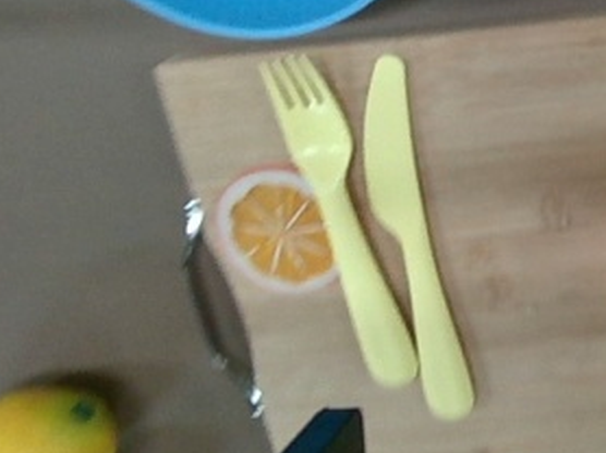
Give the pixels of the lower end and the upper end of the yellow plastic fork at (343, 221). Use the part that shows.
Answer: (397, 387) and (289, 55)
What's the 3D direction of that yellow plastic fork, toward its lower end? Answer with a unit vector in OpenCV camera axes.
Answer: (0.30, 0.89, 0.35)
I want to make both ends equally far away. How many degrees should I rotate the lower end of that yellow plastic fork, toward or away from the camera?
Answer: turn it 22 degrees toward the camera
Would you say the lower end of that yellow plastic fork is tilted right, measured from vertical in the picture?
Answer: yes
